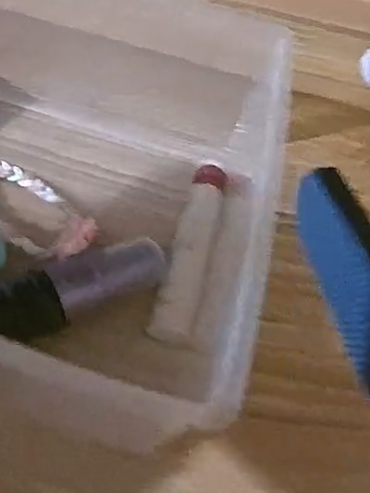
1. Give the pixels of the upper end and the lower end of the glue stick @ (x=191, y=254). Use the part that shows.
(x=212, y=164) and (x=167, y=343)
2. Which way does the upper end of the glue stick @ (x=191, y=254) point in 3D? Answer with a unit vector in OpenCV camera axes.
(0.20, -0.84, 0.50)
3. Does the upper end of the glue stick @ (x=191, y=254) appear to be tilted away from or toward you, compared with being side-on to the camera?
away from me
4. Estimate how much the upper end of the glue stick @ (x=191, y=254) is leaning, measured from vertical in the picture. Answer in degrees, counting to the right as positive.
14
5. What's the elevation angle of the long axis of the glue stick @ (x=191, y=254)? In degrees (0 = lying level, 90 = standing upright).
2°
